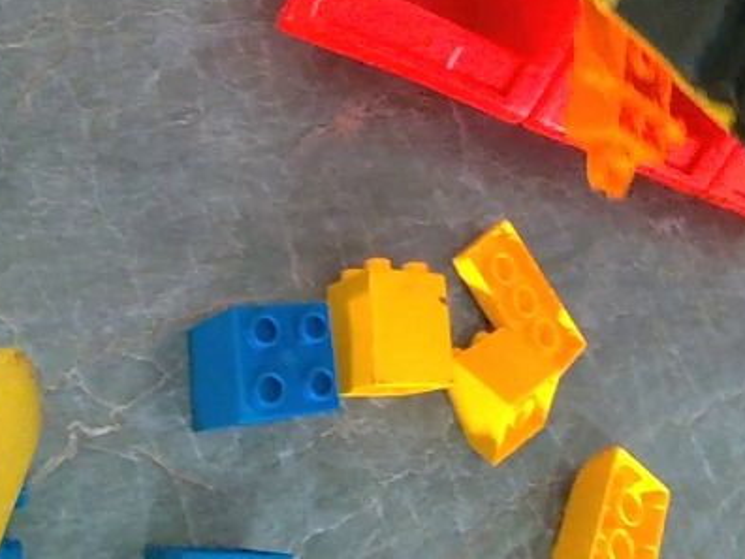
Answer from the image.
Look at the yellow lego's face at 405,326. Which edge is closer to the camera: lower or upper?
Lower

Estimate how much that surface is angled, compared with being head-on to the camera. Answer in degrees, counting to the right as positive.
34

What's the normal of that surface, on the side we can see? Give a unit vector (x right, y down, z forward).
(0.51, -0.22, -0.83)

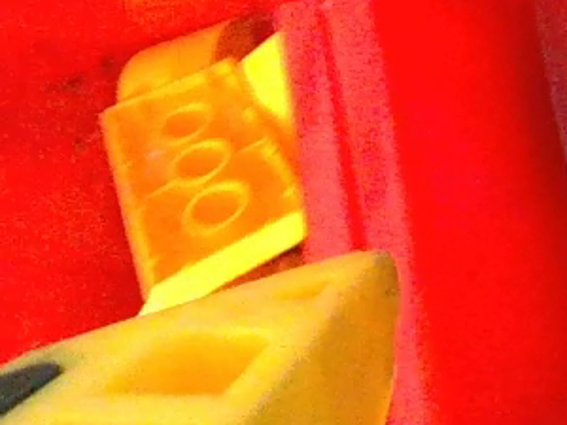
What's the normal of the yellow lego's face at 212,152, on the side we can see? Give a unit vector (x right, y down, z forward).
(-0.37, -0.55, -0.75)

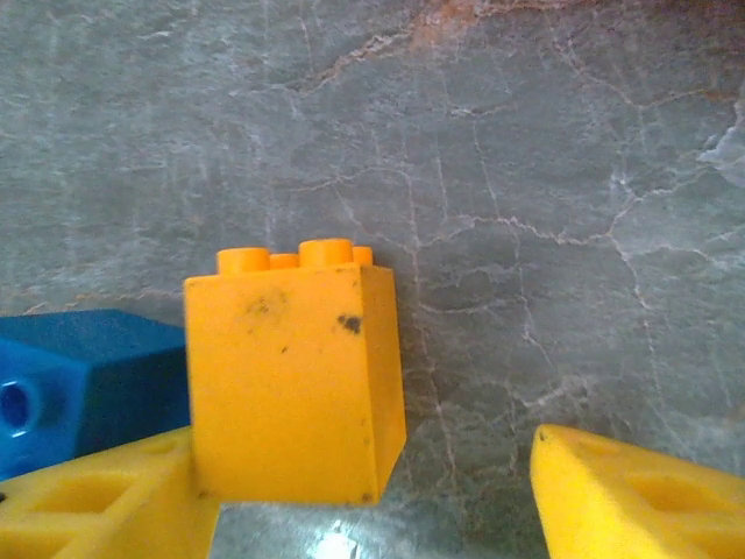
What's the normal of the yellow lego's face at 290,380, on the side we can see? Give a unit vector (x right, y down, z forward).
(-0.21, -0.02, -0.98)

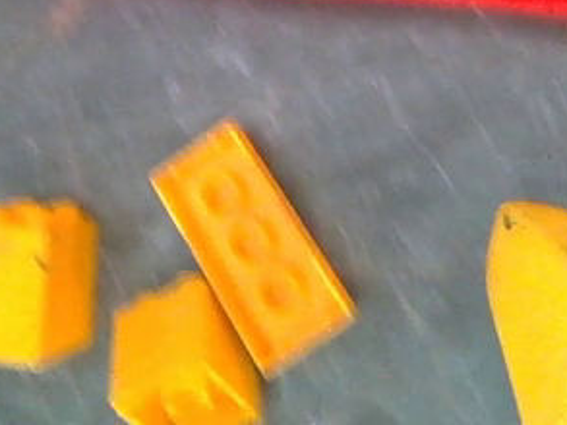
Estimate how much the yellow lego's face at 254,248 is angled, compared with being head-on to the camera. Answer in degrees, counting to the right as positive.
-16

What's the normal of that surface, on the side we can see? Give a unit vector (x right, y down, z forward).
(-0.24, 0.07, -0.97)

